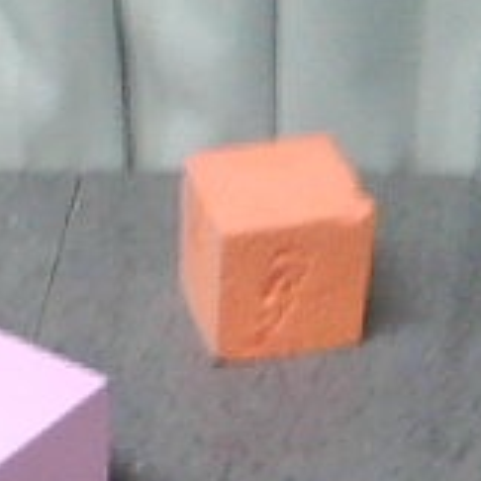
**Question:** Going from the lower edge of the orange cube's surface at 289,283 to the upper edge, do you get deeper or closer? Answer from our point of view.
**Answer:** Closer.

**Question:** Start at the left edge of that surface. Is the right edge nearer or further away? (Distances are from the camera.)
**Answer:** Further away.

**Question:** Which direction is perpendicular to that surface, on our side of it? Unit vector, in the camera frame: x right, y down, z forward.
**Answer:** (0.25, 0.53, -0.81)

